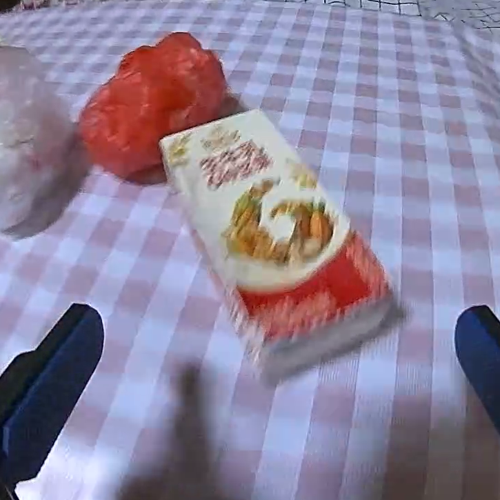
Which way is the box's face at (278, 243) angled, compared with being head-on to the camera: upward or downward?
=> upward
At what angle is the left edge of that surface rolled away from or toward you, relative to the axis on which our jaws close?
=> away from me by 4°
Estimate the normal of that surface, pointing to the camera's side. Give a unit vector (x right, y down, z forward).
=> x=-0.11, y=-0.53, z=-0.84
